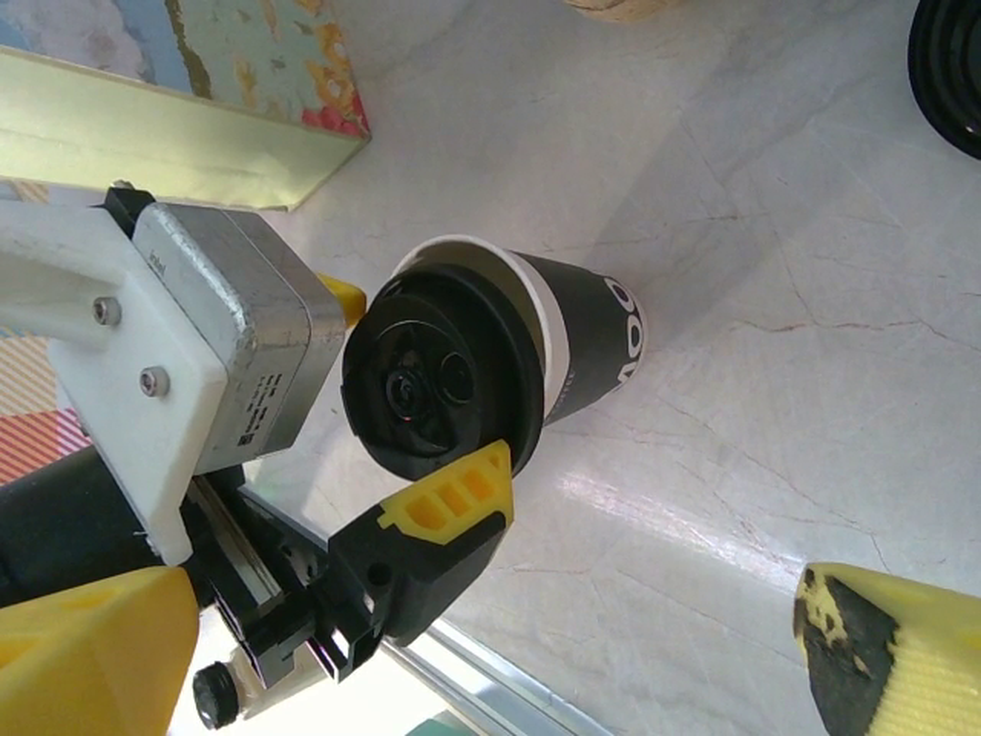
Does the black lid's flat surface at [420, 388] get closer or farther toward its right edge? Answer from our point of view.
closer
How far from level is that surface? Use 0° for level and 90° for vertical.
8 deg
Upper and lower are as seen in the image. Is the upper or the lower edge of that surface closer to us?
upper
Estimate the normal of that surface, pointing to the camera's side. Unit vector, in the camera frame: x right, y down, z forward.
x=-0.55, y=0.19, z=-0.81
